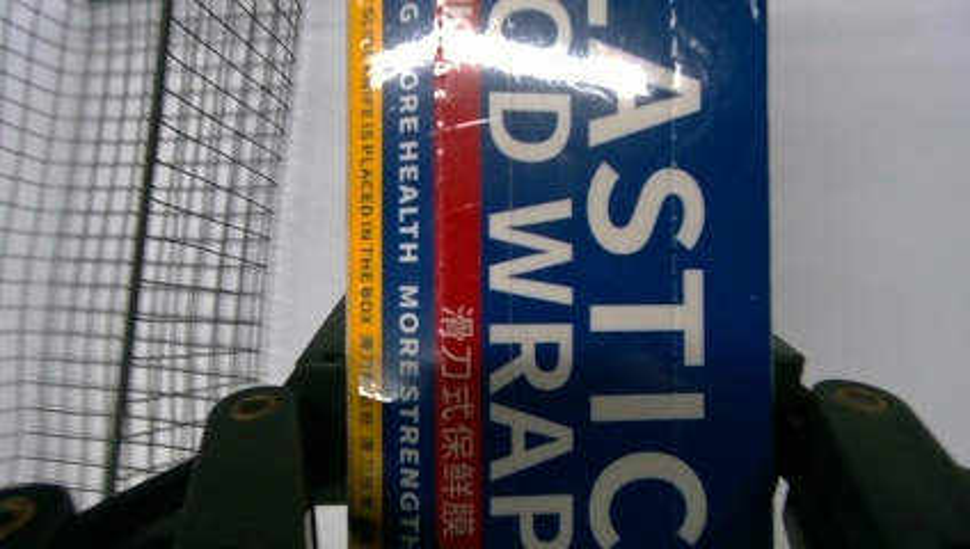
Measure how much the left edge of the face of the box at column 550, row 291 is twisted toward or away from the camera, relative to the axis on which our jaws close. away from the camera by 2 degrees
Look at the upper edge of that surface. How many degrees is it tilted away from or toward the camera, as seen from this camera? toward the camera by 3 degrees
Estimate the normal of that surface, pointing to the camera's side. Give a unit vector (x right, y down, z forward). x=-0.02, y=0.02, z=-1.00
